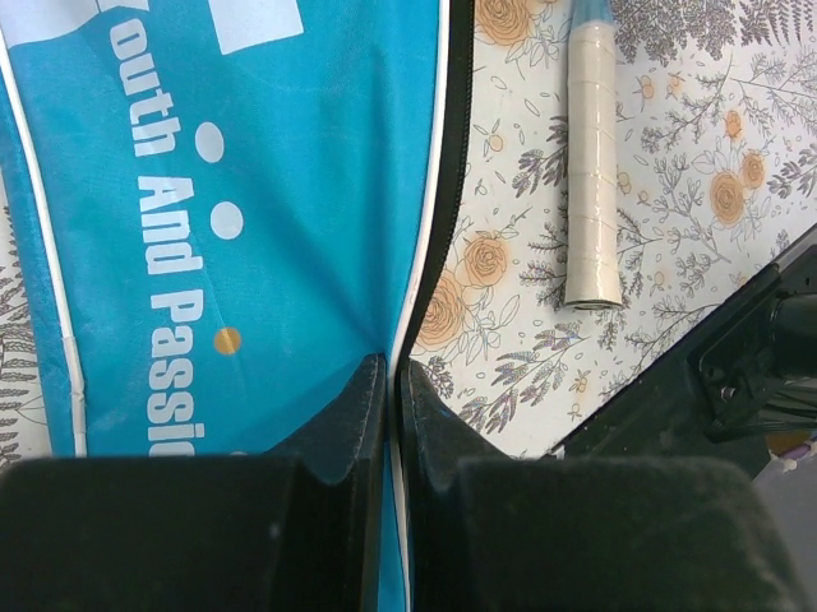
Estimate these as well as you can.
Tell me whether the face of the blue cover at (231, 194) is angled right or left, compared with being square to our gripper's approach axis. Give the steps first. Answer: Normal (right, down, forward): [-0.31, 0.13, -0.94]
Fingers: [-0.01, -0.76, 0.65]
Result: left
